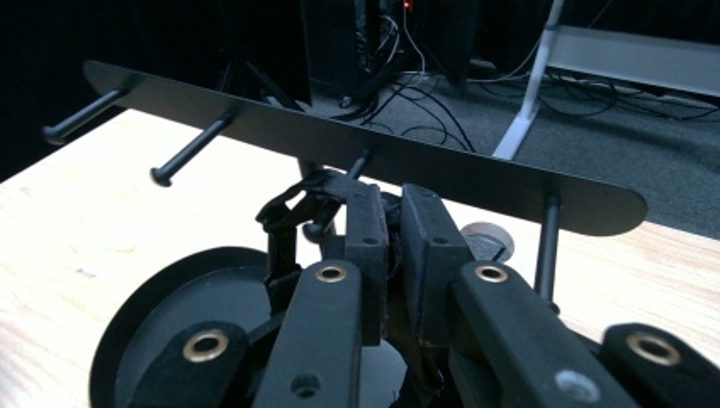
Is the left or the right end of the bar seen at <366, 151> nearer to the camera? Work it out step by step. Ends: left <82, 78>; right <643, 224>
Axis, right to left (right, down, forward): [-0.91, -0.28, 0.31]
Result: Right
